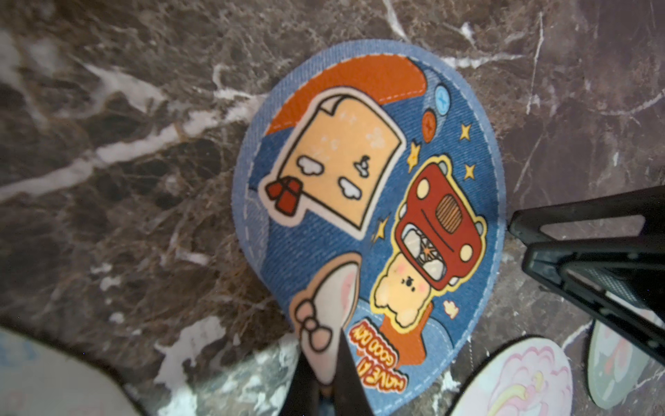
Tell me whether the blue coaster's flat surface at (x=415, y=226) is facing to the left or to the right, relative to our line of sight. right
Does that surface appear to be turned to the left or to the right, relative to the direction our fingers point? right
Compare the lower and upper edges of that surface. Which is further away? lower
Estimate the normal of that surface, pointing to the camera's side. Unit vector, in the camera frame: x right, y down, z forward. (0.42, 0.15, -0.89)
